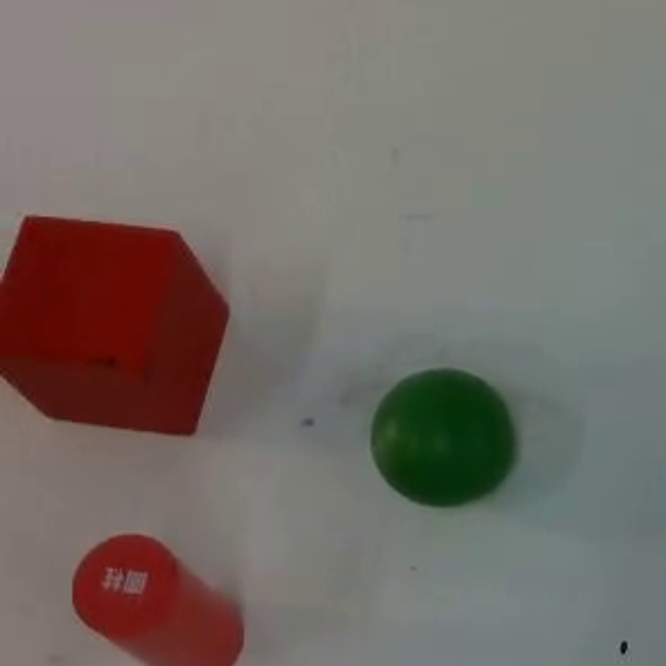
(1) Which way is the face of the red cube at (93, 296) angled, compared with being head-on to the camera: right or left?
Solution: Left.
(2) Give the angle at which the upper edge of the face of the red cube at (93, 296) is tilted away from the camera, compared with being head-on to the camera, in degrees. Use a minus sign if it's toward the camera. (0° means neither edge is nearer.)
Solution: 30
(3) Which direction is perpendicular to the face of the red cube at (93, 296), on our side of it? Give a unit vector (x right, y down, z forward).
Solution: x=-0.21, y=-0.46, z=-0.86
